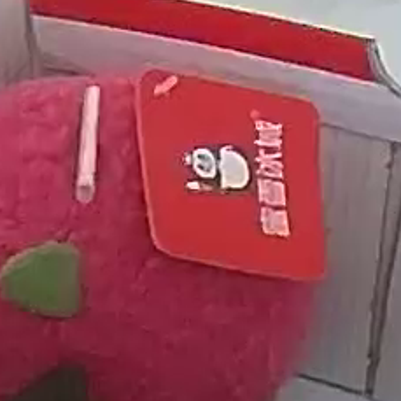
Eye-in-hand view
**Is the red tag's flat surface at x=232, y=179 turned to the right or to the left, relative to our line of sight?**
To the right

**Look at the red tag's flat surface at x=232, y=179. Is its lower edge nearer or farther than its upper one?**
Nearer

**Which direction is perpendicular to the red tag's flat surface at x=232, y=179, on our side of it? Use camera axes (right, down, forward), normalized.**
x=0.56, y=-0.41, z=-0.72

